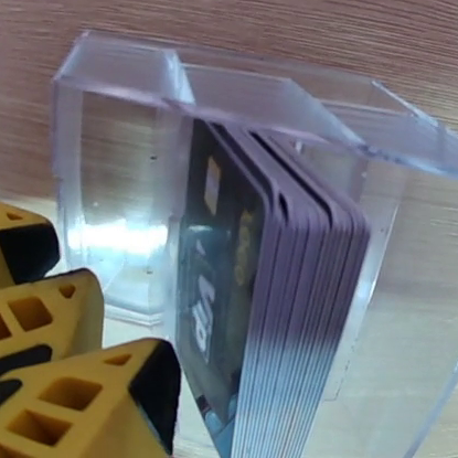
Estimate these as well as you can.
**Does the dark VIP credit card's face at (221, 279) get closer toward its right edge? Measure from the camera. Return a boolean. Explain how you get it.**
Normal (right, down, forward): x=-0.95, y=0.04, z=-0.32
Result: True

